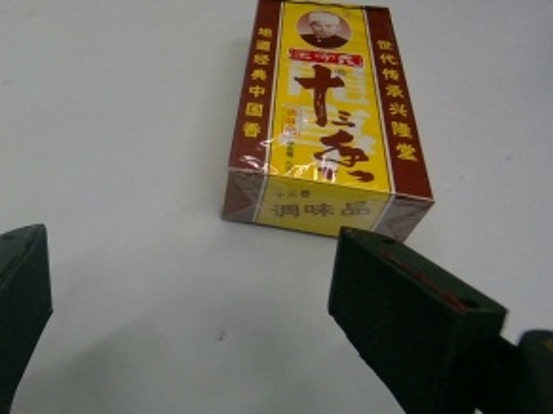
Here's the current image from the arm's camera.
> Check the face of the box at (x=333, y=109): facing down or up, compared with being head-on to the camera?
Up.
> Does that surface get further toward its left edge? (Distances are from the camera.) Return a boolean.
False
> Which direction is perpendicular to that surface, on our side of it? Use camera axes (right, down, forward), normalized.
x=0.21, y=-0.64, z=-0.74
